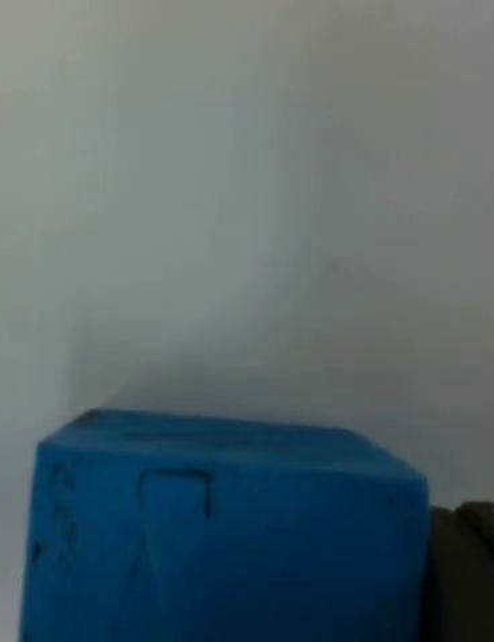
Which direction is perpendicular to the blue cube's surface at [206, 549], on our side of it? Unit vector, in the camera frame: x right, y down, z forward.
(0.04, -0.11, -0.99)

